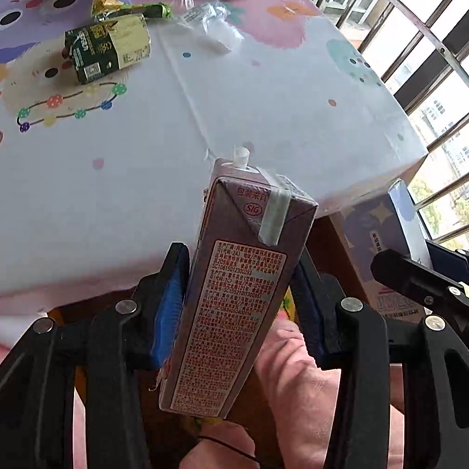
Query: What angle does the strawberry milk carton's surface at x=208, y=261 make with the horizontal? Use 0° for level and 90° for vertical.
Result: 39 deg.
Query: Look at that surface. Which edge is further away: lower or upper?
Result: Lower.
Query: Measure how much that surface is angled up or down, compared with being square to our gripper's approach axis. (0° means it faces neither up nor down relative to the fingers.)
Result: Up by 4 deg.
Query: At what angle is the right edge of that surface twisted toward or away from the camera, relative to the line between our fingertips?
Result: Away by 5 deg.
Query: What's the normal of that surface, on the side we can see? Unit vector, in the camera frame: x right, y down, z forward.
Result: x=0.10, y=0.38, z=-0.92
